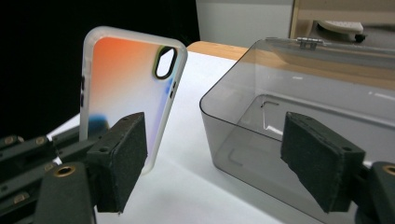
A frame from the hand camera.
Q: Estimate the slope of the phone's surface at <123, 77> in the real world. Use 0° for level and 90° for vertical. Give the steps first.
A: Normal (right, down, forward): (0.62, 0.50, -0.60)
Up: (-0.16, -0.72, -0.67)
Result: 87 degrees
